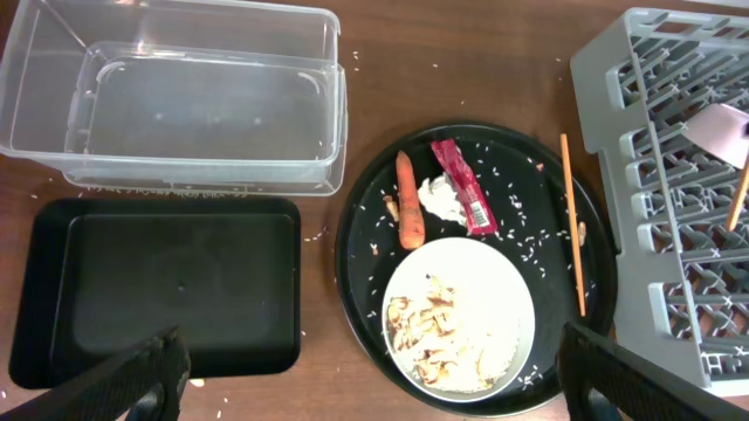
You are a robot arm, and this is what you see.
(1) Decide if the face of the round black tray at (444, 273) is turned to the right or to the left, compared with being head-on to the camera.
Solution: to the right
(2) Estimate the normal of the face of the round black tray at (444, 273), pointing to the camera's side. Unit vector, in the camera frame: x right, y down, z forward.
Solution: (0.13, -0.28, -0.95)
